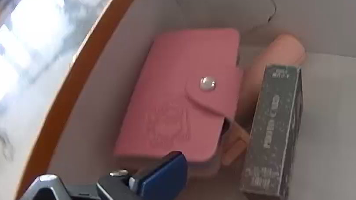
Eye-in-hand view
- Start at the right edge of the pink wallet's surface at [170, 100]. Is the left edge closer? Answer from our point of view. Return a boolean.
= False
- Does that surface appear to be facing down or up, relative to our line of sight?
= Up.
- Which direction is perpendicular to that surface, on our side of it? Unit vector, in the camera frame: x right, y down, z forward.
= [-0.32, -0.53, -0.78]
